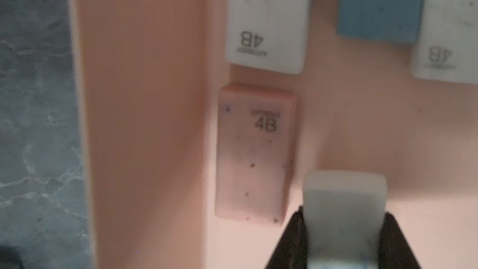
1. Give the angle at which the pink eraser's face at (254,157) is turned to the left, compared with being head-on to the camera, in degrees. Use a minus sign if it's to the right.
22
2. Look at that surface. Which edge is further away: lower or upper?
the lower edge
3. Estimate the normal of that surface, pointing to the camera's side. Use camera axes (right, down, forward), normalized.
(-0.39, 0.39, -0.83)
